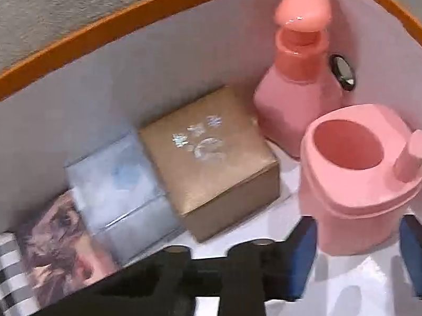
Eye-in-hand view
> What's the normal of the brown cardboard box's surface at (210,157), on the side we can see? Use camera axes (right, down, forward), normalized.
(-0.14, -0.41, -0.90)
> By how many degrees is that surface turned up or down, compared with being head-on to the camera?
25° up
